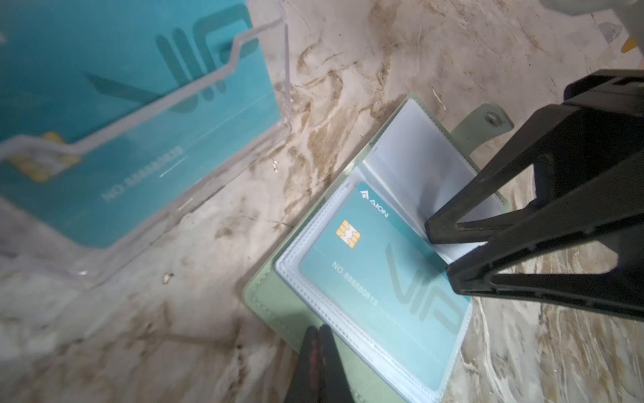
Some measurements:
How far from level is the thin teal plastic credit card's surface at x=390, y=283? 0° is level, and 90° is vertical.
1 degree.

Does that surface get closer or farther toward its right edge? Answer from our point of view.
Farther.

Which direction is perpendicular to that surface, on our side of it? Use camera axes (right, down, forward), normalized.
x=0.36, y=-0.29, z=-0.89

